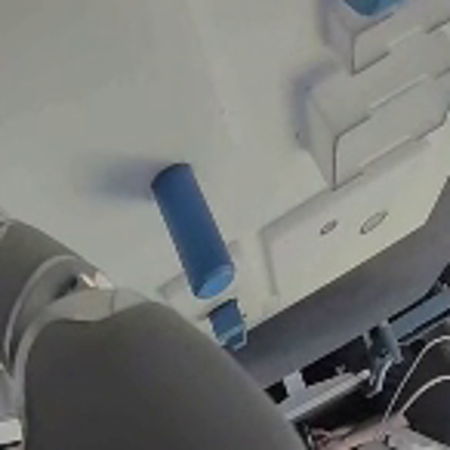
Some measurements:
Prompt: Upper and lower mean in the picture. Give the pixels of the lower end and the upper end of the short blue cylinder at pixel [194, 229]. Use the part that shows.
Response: [219, 292] and [166, 168]

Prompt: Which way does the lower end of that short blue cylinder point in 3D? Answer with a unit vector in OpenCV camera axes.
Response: [0.44, 0.77, -0.46]

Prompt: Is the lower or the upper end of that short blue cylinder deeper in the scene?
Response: upper

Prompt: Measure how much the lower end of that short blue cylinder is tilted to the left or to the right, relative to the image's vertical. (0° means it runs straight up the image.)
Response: 23 degrees right

